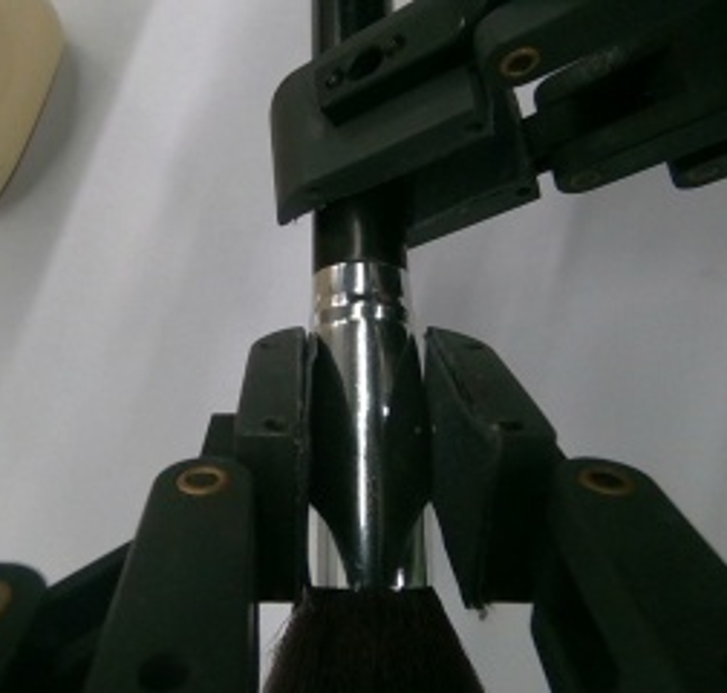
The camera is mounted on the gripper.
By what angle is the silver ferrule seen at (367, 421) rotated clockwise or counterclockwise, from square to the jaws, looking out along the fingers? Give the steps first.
Ends: upper (359, 264); lower (376, 586)
Axis, lower to upper (right, down, forward): x=-0.05, y=-0.99, z=0.14
Fingers: x=-0.09, y=-0.30, z=0.95
Result: counterclockwise by 2°
